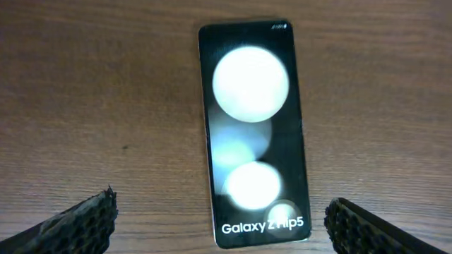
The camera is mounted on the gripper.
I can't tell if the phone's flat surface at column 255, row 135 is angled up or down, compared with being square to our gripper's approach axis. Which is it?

Up

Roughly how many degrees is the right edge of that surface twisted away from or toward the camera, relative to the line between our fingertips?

2° away

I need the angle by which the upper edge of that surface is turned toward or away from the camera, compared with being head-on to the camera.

1° away

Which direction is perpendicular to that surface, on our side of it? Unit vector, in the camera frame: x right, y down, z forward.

(0.03, -0.05, -1.00)

